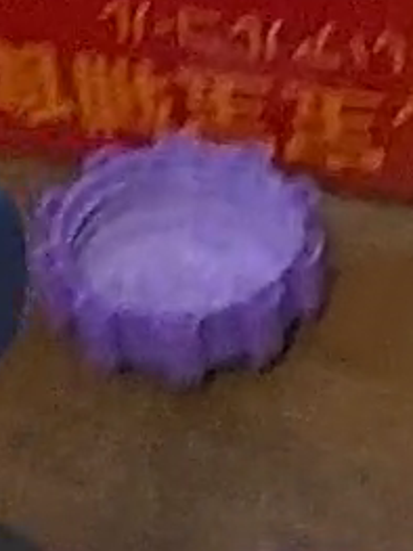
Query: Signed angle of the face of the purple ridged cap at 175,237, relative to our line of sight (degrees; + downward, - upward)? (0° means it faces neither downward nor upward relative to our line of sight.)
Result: -46
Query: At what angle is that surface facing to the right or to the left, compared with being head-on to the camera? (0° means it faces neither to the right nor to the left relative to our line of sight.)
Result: left by 9 degrees
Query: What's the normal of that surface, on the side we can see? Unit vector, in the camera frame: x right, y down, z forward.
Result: [-0.09, -0.70, -0.71]
